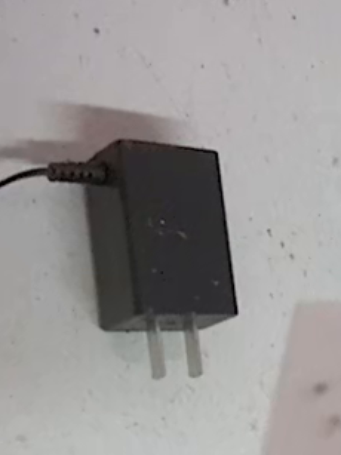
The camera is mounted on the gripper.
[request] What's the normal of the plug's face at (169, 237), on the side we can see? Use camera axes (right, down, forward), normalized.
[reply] [0.48, -0.26, -0.84]
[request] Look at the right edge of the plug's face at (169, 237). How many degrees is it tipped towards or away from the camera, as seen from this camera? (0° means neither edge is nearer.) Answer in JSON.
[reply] {"direction": "away", "degrees": 30}
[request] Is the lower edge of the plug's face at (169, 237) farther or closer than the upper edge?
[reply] Closer.
